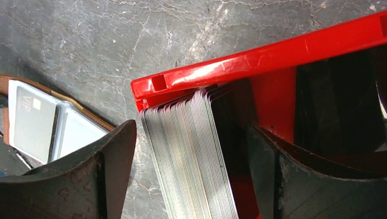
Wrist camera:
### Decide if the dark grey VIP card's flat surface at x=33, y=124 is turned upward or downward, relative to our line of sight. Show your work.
Normal (right, down, forward): [-0.28, 0.37, -0.89]
Result: Downward.

